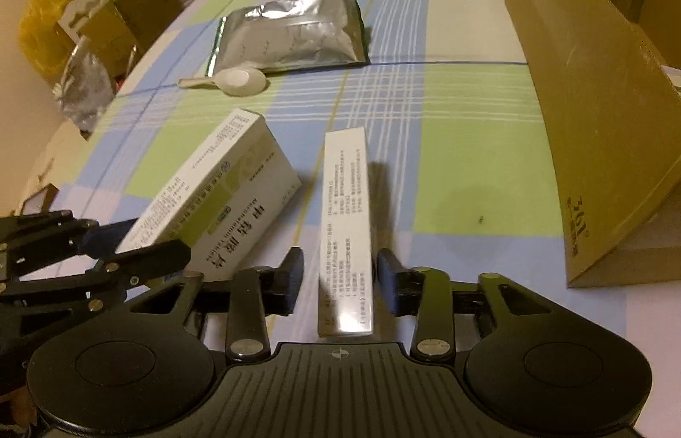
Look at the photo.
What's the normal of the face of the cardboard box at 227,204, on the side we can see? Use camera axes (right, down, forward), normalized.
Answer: x=0.77, y=0.37, z=-0.51
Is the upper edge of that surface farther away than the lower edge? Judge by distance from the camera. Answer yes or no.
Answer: No.
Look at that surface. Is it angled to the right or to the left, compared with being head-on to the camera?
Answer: To the right.
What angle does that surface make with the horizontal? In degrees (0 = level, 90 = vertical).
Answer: 84 deg.
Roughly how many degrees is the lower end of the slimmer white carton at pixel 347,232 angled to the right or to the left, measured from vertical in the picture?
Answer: 1 deg to the right.
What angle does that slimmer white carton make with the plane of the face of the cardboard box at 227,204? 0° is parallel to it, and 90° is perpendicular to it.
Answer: 37 deg.
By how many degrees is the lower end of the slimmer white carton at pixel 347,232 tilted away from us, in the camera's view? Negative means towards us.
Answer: -36
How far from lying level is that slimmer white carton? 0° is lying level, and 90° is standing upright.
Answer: 8 deg.
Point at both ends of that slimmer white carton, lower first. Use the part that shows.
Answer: 348,336 and 345,127
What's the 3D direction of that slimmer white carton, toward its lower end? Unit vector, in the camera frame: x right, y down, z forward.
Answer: x=0.00, y=0.82, z=-0.57
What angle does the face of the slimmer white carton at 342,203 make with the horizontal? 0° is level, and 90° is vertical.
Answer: 8 deg.
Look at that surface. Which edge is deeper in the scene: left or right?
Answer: The left edge.
